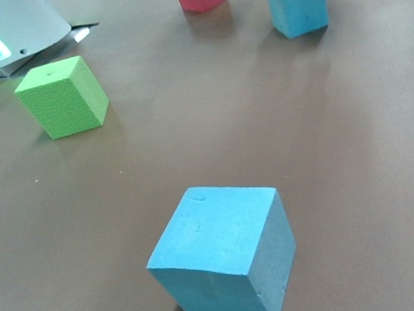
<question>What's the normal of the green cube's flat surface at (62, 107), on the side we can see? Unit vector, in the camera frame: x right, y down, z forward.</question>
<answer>x=0.06, y=0.56, z=-0.83</answer>
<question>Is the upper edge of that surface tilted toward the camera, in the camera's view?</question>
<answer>yep</answer>
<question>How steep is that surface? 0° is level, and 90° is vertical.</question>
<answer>90°</answer>
